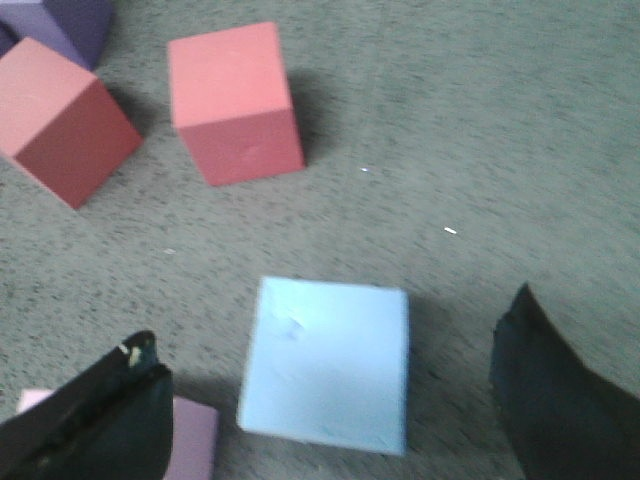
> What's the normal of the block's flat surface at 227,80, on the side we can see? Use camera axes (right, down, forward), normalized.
[-0.08, -0.40, -0.91]
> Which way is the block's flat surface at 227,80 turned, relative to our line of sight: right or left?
left
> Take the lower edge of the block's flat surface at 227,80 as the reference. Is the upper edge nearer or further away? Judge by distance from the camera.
further away
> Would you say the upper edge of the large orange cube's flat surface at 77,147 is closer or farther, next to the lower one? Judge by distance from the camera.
closer
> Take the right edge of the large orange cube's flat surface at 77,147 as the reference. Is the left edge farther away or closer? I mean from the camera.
closer
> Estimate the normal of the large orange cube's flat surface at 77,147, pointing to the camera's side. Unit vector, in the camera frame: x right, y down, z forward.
[0.81, 0.50, -0.30]
